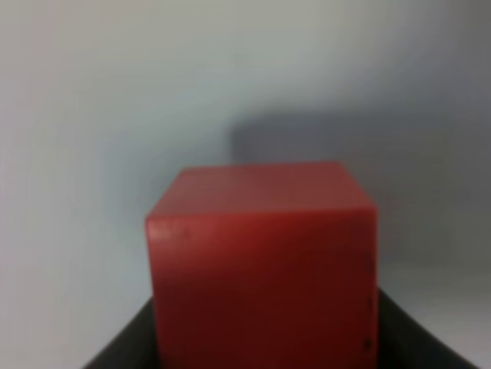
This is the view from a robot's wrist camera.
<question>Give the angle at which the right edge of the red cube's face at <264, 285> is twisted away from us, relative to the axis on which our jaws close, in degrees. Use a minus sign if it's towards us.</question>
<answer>-3</answer>
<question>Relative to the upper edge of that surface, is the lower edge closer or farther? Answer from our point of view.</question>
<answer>farther</answer>
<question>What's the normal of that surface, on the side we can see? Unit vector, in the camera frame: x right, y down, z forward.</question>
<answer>(-0.02, 0.28, -0.96)</answer>
